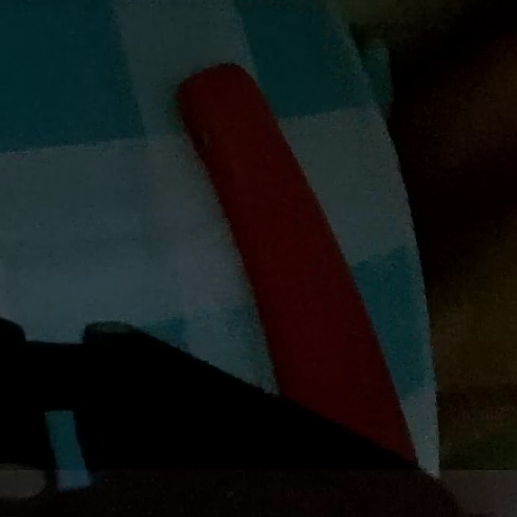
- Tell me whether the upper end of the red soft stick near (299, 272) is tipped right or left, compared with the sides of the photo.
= left
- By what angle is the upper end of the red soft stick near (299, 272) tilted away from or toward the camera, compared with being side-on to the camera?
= 10 degrees toward
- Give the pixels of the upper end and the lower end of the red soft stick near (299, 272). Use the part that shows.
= (202, 68) and (366, 485)
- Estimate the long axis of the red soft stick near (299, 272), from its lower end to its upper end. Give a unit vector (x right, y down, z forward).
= x=-0.43, y=-0.90, z=-0.11
